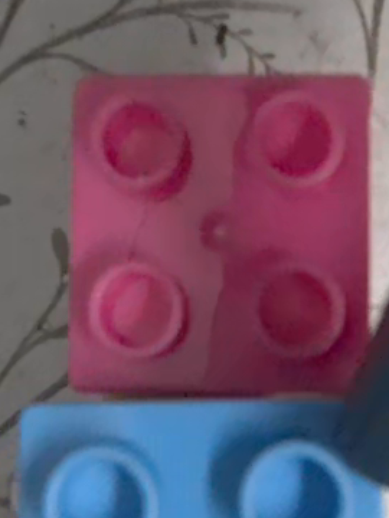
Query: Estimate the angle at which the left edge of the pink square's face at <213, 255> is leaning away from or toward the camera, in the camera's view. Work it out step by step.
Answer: Normal (right, down, forward): x=-0.10, y=-0.16, z=-0.98
Result: Away by 5°.
